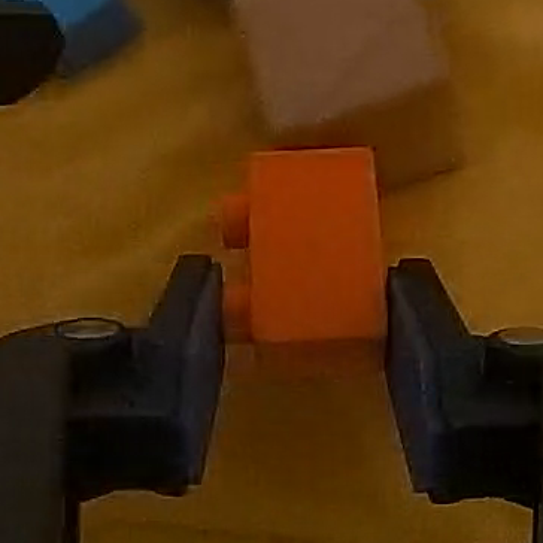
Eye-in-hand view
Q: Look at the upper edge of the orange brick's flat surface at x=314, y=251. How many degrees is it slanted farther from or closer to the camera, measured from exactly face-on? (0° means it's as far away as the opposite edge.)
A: farther from the camera by 28 degrees
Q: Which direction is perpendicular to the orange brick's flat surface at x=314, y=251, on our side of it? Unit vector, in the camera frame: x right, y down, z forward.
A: (-0.09, -0.46, -0.88)
